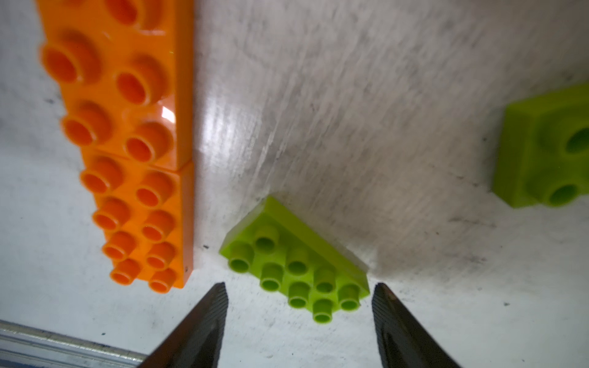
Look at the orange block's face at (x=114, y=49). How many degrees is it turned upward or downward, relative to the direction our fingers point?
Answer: 6 degrees down.
